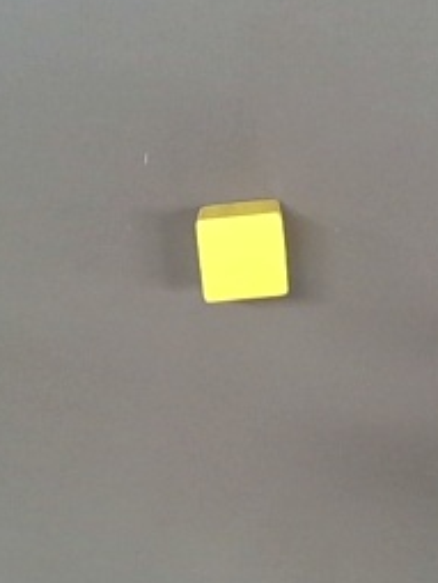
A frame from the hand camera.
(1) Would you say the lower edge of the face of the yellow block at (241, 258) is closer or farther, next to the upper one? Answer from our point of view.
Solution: farther
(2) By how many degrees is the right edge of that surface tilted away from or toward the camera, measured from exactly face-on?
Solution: 2° toward
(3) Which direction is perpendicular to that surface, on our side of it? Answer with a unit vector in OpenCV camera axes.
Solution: (-0.06, 0.21, -0.98)
